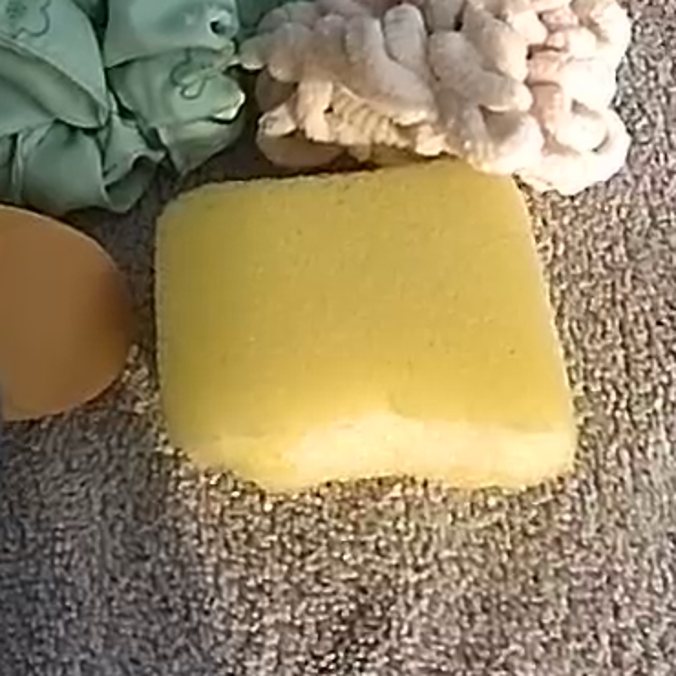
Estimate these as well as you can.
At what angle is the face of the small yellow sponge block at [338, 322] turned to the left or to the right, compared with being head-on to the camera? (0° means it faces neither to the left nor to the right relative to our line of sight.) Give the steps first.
Normal (right, down, forward): (-0.09, -0.47, -0.88)
Result: Left by 6°.
